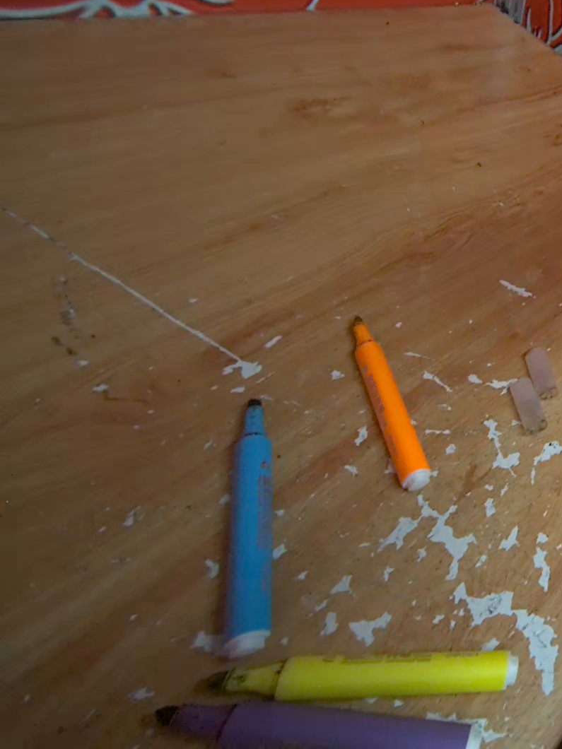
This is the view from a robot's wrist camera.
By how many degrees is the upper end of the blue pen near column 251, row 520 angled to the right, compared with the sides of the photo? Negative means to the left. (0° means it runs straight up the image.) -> 2
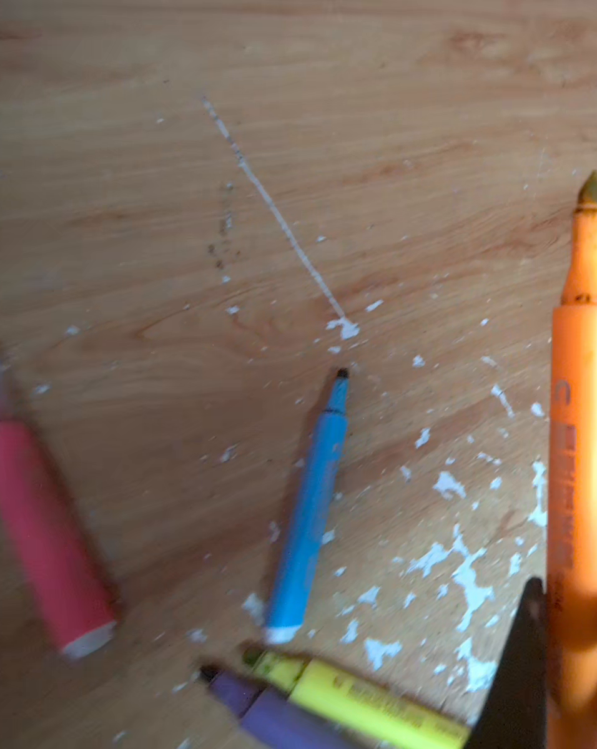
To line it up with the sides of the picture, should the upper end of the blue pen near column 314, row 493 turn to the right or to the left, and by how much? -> Turn it left by 13°.
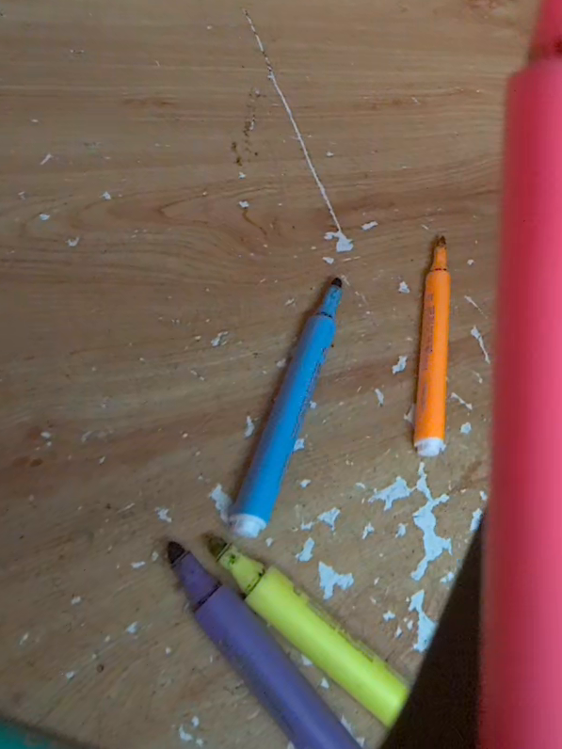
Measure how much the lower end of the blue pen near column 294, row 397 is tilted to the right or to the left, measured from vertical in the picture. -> Left by 21°.
